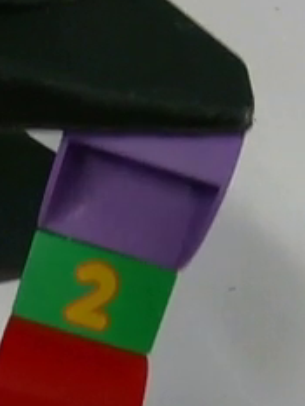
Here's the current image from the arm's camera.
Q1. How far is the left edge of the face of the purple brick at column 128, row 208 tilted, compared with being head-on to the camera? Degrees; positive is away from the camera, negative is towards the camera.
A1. 0

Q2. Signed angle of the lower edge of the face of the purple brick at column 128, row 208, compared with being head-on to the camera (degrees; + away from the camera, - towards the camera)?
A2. 22

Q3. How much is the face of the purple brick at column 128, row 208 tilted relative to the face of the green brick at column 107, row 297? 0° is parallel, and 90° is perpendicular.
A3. 17 degrees

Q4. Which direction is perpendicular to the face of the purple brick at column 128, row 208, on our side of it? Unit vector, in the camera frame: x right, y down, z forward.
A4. x=0.04, y=0.37, z=-0.93

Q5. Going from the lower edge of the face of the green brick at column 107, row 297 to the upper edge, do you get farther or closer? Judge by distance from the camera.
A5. closer

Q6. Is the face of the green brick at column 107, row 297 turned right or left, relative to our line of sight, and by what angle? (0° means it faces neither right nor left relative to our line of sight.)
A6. right by 3 degrees

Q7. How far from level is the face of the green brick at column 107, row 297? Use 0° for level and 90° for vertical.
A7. 43 degrees

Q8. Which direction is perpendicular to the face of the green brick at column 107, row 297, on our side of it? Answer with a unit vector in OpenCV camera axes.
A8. x=0.12, y=0.10, z=-0.99

